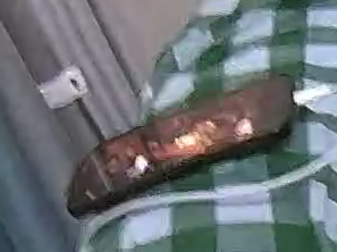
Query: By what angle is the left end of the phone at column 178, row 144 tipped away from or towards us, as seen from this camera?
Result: 12 degrees away from us
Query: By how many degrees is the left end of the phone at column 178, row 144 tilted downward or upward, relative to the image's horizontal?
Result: 23 degrees downward
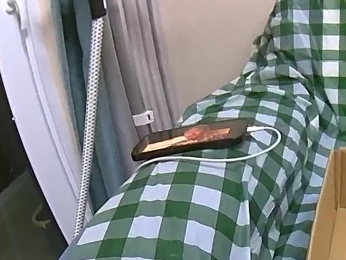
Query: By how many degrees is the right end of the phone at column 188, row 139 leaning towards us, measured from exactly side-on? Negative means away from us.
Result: 14
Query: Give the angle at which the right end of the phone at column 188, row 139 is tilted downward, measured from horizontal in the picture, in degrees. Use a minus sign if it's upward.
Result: -10
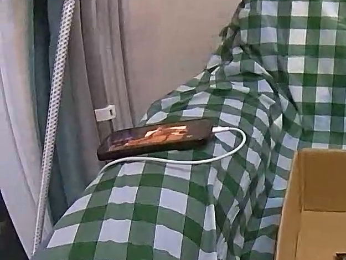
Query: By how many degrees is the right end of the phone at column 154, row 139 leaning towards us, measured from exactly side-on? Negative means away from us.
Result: 12
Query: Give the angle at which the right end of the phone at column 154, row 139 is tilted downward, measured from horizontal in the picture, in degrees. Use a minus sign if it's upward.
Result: -9
